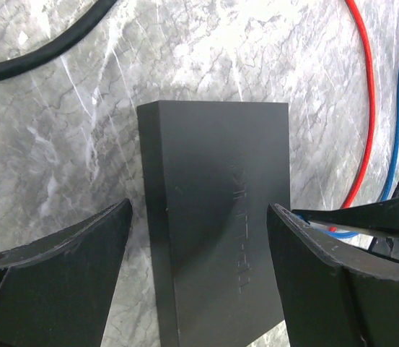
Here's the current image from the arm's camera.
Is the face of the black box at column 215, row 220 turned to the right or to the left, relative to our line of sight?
right
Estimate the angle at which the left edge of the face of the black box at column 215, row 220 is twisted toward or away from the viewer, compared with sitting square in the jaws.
toward by 37 degrees
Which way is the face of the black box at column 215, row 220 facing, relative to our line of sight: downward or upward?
down
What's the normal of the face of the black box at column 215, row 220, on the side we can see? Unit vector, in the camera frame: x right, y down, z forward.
(0.57, 0.07, -0.82)
